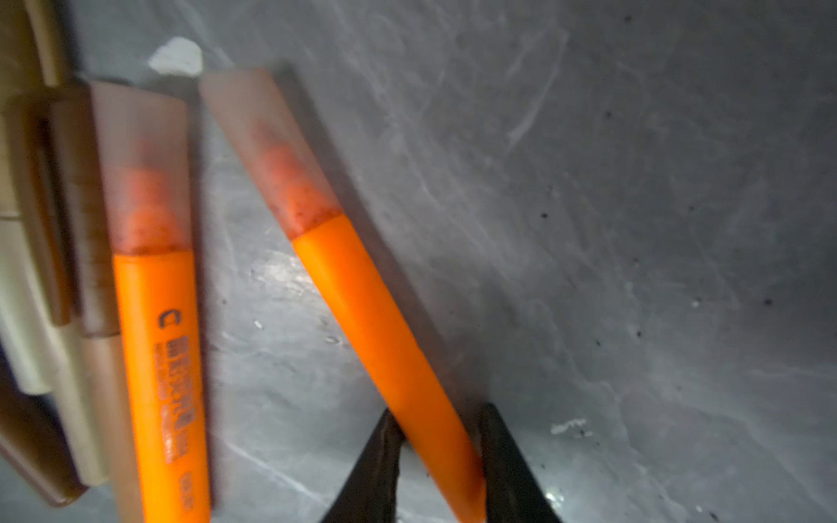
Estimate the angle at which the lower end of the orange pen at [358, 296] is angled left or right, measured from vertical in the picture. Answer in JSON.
{"direction": "right", "degrees": 30}

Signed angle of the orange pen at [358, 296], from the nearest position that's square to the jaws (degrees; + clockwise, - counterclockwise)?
-31

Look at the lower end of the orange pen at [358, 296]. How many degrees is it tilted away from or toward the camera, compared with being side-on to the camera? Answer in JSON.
{"direction": "away", "degrees": 7}

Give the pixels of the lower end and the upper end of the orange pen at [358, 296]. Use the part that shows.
[485, 518] and [229, 68]

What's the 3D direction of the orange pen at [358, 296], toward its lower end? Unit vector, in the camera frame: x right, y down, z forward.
(0.50, 0.86, 0.08)

